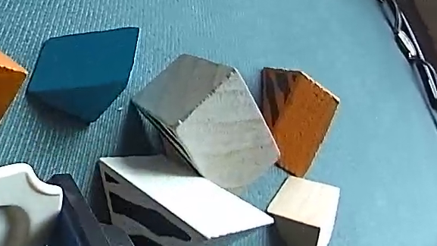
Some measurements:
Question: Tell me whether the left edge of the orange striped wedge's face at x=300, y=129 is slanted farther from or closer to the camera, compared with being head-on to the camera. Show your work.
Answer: Normal (right, down, forward): [0.37, 0.18, -0.91]
Result: closer

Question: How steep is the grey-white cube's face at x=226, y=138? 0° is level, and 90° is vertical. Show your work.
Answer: Normal (right, down, forward): [0.52, 0.24, -0.82]
Up: [0.62, -0.50, -0.61]
Result: 45 deg

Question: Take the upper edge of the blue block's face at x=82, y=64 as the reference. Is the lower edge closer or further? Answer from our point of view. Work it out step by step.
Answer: Normal (right, down, forward): [-0.13, -0.62, -0.77]
Result: closer

